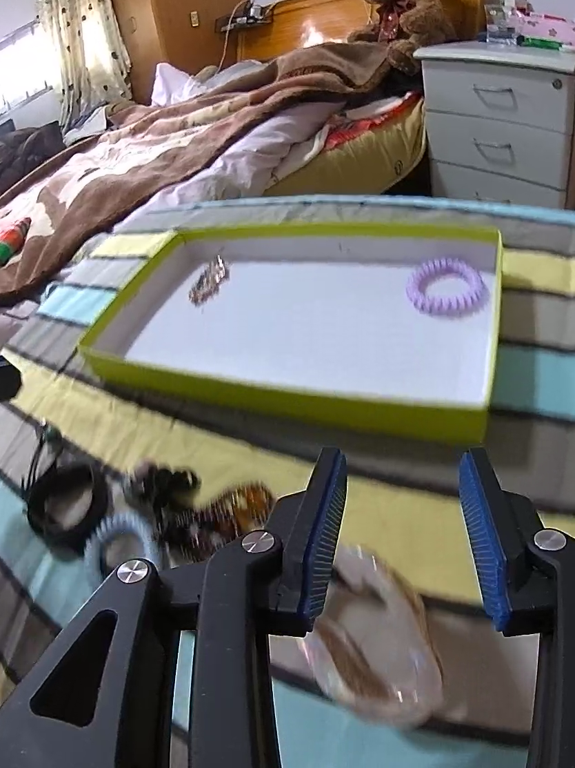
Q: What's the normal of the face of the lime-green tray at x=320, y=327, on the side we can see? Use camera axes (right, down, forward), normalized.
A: [-0.28, -0.62, -0.73]
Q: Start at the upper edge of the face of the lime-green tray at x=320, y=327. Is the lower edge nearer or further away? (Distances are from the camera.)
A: nearer
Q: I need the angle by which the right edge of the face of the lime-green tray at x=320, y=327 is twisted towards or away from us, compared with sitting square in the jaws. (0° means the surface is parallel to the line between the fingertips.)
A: towards by 5 degrees
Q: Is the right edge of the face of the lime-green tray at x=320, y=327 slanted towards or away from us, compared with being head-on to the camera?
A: towards
